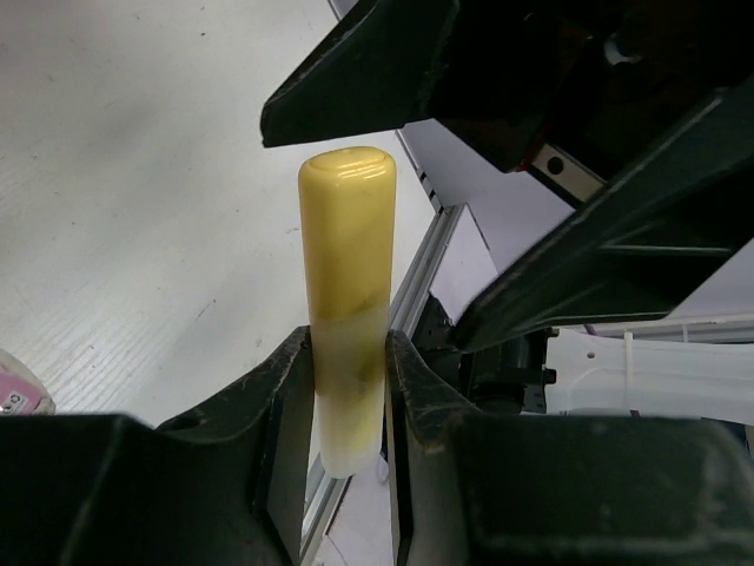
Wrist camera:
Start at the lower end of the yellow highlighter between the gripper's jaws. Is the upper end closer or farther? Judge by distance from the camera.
Closer.
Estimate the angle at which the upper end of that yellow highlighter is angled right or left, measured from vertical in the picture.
Left by 1°.
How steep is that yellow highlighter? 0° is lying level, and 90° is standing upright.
27°.
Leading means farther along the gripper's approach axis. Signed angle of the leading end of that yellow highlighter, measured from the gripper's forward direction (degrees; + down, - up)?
-74
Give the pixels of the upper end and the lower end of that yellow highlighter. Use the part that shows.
344,147 and 350,476
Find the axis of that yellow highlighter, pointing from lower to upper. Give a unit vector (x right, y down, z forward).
(0.02, -0.83, -0.56)
